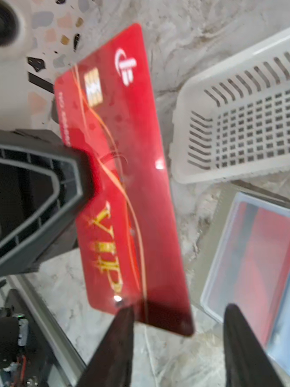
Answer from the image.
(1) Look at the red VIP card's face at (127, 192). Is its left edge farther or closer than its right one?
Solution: Farther
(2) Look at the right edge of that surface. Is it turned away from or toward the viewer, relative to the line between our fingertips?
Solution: Toward
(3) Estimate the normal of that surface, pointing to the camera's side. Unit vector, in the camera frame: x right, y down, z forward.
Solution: (-0.70, 0.19, -0.69)
